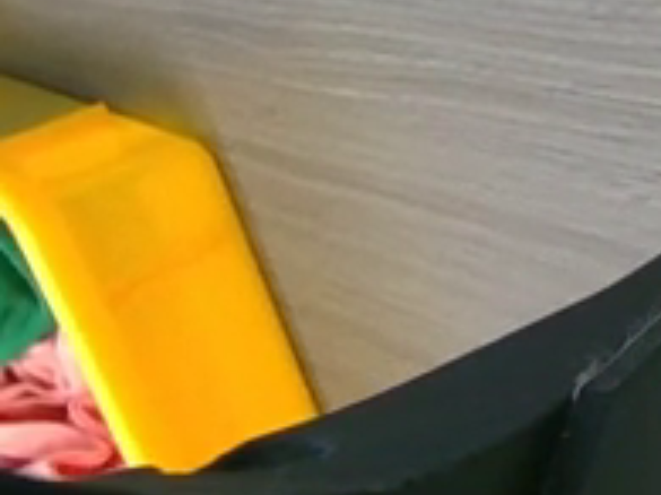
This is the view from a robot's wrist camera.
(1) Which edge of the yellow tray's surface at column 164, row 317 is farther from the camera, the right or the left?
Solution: Right.
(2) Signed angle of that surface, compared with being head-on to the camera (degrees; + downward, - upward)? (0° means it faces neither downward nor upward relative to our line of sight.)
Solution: 10
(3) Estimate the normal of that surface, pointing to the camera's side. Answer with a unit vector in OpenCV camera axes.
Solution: (0.54, 0.12, -0.83)
